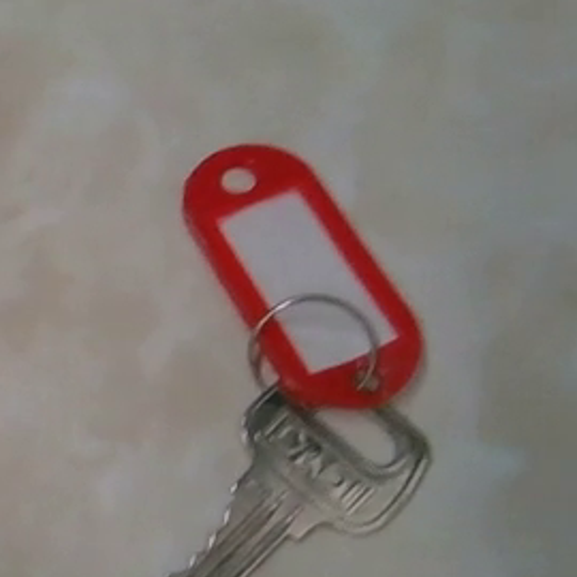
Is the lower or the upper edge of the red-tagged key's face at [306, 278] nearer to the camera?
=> Lower.
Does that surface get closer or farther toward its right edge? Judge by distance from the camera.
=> Farther.
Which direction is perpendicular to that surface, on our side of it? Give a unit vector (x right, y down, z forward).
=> [0.22, -0.41, -0.89]
